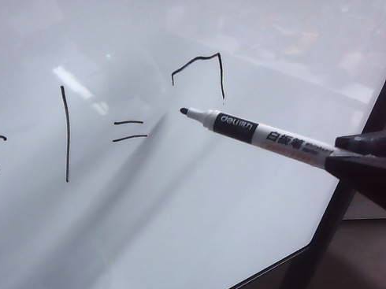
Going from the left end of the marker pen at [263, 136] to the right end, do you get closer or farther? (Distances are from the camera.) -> closer
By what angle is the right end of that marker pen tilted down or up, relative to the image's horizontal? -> down by 17°
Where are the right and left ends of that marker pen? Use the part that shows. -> [357, 165] and [180, 110]
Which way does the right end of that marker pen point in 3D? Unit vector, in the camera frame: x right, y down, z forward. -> x=0.87, y=0.32, z=-0.37
